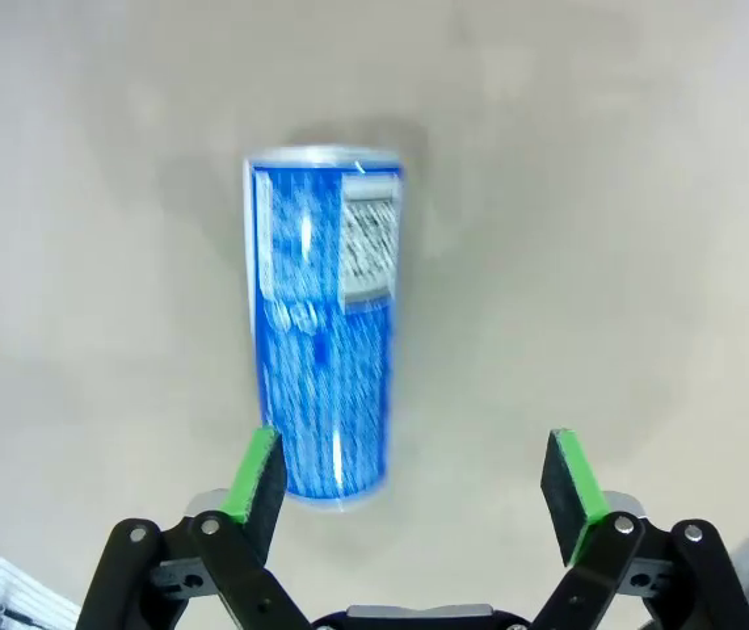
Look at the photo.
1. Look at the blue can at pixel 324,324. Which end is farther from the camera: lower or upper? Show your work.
Ends: lower 339,502; upper 318,146
Axis, upper to lower (right, down, forward): (0.01, 0.93, 0.37)
Result: Lower.
